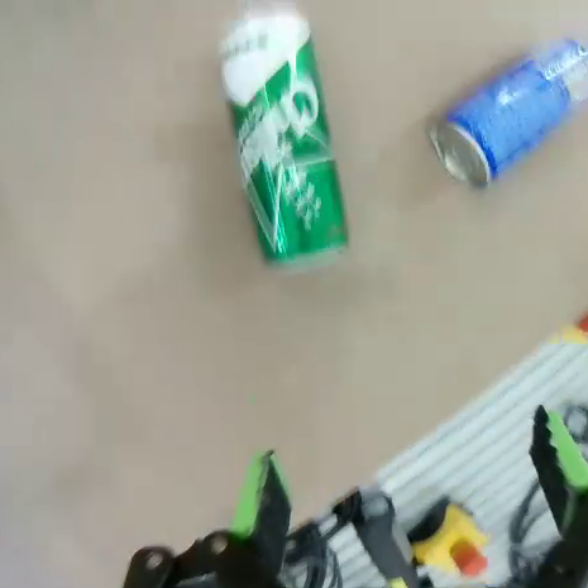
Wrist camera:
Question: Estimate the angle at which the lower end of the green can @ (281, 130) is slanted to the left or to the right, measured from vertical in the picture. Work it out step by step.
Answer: Ends: lower (308, 257); upper (258, 4)
Result: To the right by 11°.

